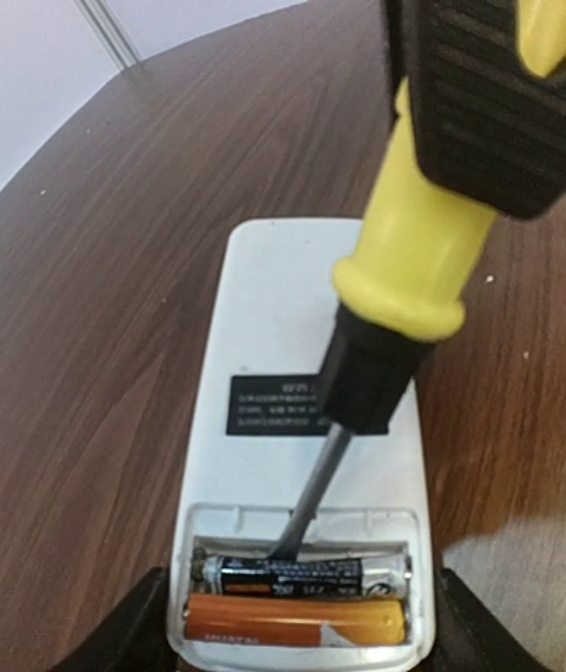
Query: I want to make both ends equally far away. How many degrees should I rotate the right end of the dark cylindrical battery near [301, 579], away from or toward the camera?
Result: Turn it 1 deg away from the camera
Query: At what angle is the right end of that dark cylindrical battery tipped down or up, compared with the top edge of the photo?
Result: 0 deg
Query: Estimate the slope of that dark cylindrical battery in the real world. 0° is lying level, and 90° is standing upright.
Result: 20 deg
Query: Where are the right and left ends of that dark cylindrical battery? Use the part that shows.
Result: [409, 576] and [193, 574]
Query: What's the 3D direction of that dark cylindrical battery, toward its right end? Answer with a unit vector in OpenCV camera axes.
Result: x=1.00, y=-0.01, z=-0.06
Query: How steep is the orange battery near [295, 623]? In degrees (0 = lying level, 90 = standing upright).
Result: 24 deg
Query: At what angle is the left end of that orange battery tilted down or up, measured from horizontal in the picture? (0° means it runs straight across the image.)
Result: 2 deg up
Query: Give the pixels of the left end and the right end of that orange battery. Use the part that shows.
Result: [186, 615] and [405, 622]
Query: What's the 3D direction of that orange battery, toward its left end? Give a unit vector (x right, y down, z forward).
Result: x=-1.00, y=-0.05, z=0.01
